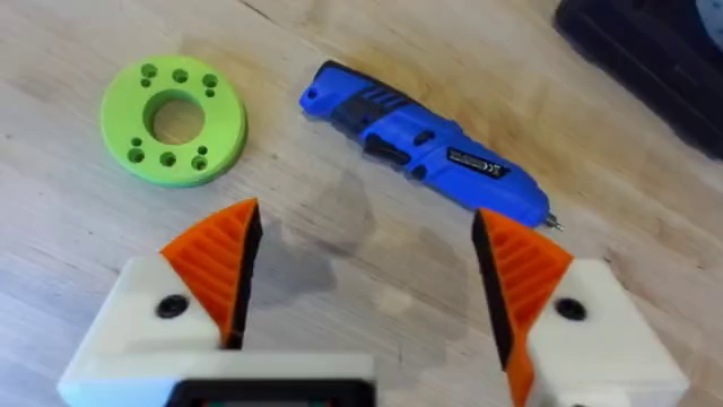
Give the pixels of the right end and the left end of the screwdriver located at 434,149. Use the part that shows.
564,225 and 311,78

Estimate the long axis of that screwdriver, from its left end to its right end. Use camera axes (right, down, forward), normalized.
x=0.87, y=0.49, z=0.08

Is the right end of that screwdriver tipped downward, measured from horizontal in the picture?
Yes

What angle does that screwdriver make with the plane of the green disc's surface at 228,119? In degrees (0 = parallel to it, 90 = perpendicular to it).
4°

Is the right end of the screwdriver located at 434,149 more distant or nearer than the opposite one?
More distant

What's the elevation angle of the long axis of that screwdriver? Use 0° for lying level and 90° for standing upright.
4°

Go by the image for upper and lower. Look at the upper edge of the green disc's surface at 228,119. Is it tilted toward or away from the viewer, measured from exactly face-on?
Away

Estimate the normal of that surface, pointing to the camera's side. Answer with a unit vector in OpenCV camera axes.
x=0.23, y=-0.11, z=-0.97

